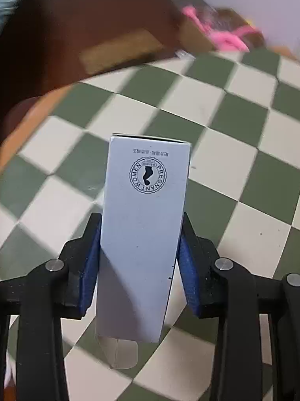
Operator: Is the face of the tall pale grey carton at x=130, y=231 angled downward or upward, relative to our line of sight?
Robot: Down.
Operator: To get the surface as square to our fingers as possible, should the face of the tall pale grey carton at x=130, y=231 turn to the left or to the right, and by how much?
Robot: Turn it 6° right.
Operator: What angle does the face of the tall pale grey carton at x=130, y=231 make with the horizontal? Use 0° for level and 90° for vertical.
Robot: 28°.
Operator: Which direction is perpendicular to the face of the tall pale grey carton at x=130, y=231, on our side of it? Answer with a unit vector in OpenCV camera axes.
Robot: x=-0.04, y=0.16, z=-0.99
